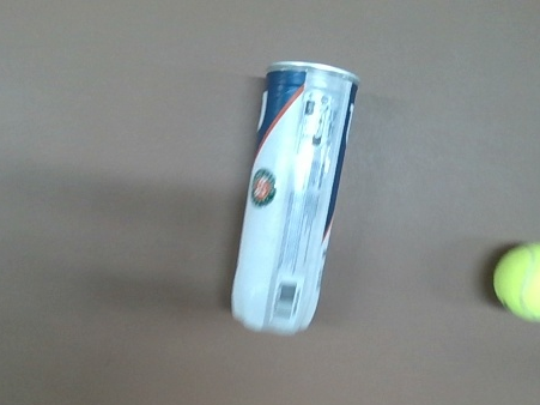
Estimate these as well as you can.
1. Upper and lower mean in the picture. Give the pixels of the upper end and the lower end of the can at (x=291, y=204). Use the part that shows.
(x=313, y=62) and (x=271, y=332)
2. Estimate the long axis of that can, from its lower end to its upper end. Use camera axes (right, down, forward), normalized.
(0.14, -0.99, -0.07)
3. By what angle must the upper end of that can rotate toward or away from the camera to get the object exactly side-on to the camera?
Turn it away from the camera by 4 degrees
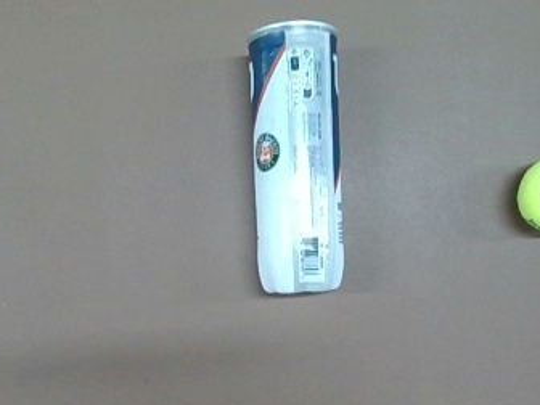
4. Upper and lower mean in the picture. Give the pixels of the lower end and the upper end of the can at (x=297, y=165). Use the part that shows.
(x=305, y=292) and (x=288, y=21)
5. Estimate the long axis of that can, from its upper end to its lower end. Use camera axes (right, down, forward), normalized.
(0.08, 0.99, -0.07)
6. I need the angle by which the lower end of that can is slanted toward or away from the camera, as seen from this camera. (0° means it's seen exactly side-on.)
Toward by 7 degrees
